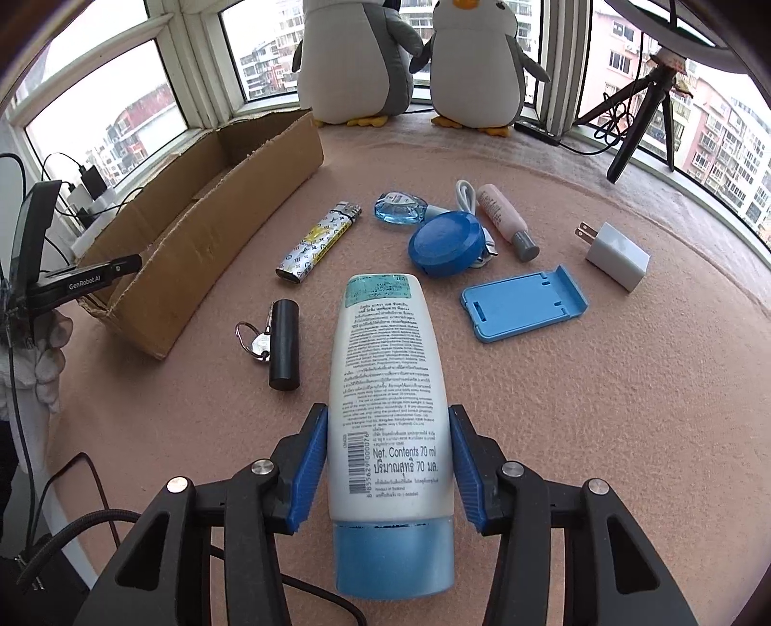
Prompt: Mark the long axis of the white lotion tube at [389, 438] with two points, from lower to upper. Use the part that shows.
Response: [392, 600] and [385, 273]

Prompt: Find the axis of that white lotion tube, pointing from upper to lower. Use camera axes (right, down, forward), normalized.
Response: [0.01, 0.83, -0.56]

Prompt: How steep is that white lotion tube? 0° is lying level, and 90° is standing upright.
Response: 0°

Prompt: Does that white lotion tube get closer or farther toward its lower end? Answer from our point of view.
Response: Closer

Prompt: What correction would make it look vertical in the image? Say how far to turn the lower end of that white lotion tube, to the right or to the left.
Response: Turn it left by 1°

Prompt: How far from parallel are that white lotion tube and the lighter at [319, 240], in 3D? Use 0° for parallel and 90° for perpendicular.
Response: 29°

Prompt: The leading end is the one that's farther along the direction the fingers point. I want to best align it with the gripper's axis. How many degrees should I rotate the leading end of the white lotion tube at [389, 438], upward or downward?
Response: Turn it down by 45°

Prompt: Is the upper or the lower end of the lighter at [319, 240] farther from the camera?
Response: Upper

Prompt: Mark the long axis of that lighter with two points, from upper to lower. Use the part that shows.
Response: [355, 202] and [283, 281]

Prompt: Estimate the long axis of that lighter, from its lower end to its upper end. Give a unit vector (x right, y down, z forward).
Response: [0.46, -0.75, 0.47]

